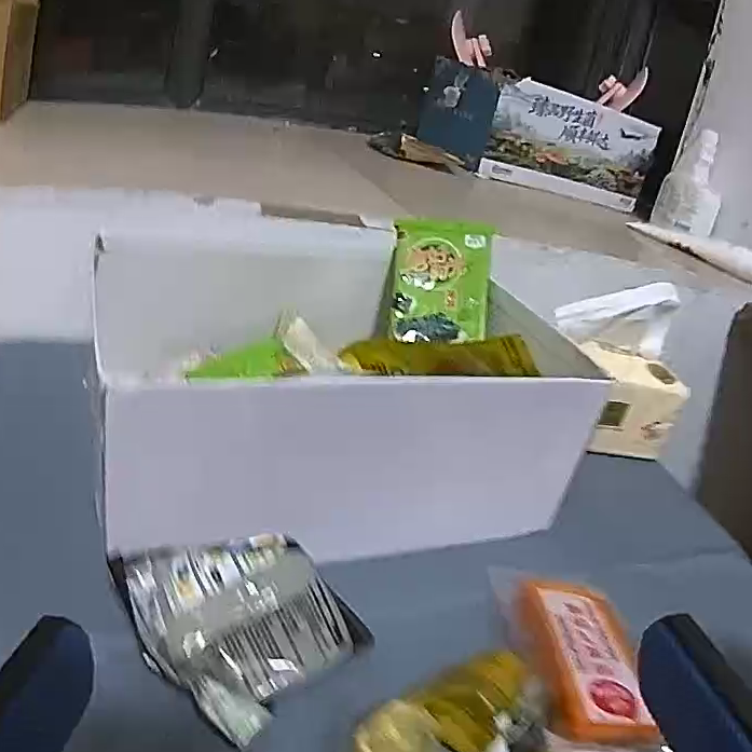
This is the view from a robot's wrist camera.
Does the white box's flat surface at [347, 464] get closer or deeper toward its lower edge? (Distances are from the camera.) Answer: Deeper.
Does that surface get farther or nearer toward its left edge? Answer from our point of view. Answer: Nearer.
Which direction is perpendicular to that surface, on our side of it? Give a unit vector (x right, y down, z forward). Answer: [0.39, 0.52, -0.76]
